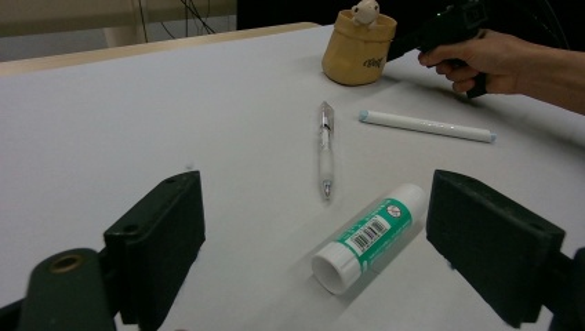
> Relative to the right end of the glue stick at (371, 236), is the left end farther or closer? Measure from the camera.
Closer
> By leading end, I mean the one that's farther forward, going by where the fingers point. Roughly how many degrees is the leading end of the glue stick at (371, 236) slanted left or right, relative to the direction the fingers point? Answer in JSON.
{"direction": "right", "degrees": 47}
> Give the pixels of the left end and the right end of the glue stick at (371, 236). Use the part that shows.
(321, 283) and (420, 188)
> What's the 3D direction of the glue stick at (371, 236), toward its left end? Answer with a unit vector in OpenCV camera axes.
x=-0.71, y=0.40, z=-0.58
